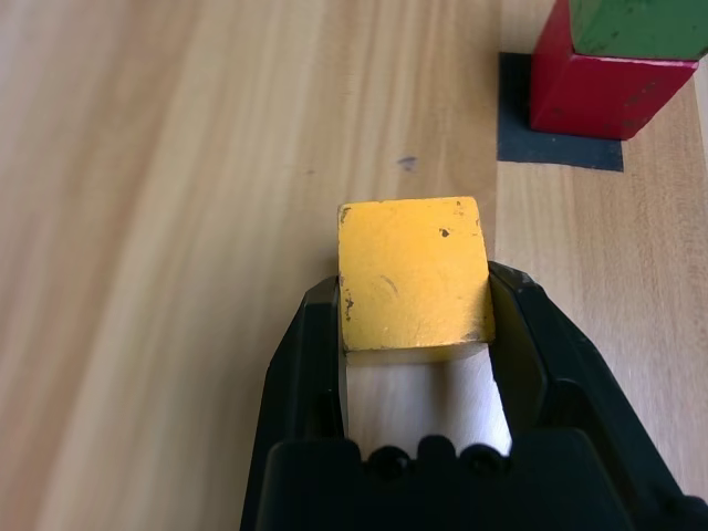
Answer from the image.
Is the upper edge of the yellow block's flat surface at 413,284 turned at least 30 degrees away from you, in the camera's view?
No
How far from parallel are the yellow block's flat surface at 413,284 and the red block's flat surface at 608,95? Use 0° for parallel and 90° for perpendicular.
84 degrees
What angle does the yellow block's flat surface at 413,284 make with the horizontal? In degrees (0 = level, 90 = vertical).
4 degrees
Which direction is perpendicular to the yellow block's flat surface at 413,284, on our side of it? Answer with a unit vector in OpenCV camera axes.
(-0.07, -0.29, -0.95)
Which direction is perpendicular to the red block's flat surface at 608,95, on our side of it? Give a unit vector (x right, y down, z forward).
(-0.18, 0.91, -0.37)
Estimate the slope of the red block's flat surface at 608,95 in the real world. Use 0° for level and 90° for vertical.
86 degrees
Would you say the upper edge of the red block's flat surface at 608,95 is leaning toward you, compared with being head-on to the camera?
Yes
